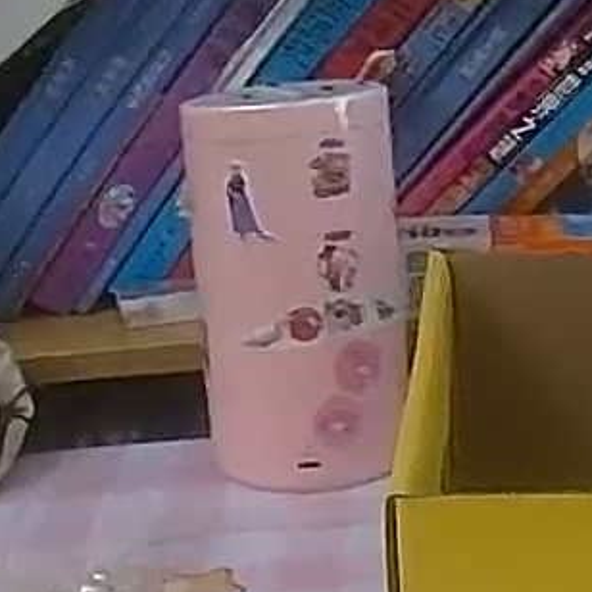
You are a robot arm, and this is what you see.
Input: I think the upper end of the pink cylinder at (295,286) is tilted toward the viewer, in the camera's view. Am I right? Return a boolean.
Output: True
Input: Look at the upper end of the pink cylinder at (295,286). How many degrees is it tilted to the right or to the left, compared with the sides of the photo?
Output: Left by 4 degrees
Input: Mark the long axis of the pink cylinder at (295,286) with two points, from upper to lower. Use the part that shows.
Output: (283,84) and (308,490)
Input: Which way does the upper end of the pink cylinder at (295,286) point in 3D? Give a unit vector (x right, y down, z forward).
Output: x=-0.06, y=-0.97, z=-0.23
